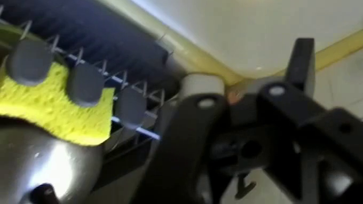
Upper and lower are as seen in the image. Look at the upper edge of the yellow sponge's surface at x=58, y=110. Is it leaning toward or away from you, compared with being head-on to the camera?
away
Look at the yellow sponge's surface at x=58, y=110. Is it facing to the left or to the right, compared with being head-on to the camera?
right
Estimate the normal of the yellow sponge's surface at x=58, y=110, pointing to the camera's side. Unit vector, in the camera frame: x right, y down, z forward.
x=0.65, y=-0.44, z=-0.62
